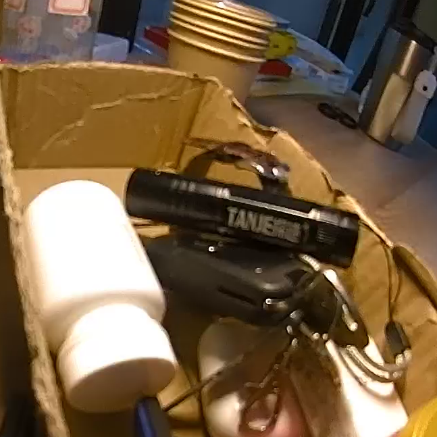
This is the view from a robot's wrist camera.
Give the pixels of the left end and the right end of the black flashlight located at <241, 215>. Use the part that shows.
<124, 193> and <356, 243>

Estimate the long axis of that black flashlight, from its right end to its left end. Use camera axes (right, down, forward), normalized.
(-0.96, -0.19, 0.23)

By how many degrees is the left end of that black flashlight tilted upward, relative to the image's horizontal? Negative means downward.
12

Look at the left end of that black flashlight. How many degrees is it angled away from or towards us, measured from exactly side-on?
11° away

